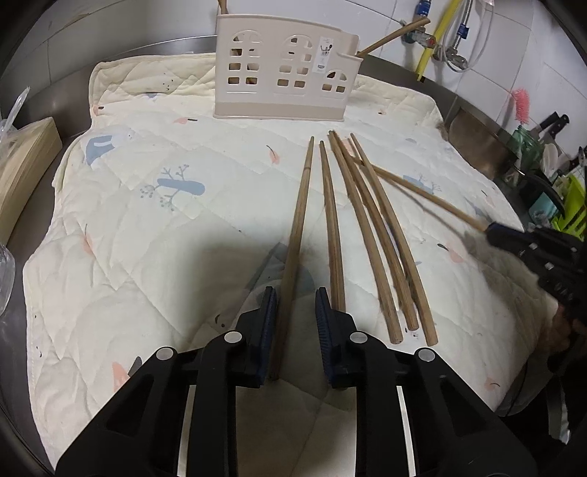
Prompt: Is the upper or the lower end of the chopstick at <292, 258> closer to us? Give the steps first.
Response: Ends: upper <312, 136>; lower <273, 380>
Axis, lower to upper (right, down, forward): (0.13, -0.78, 0.62)
Result: the lower end

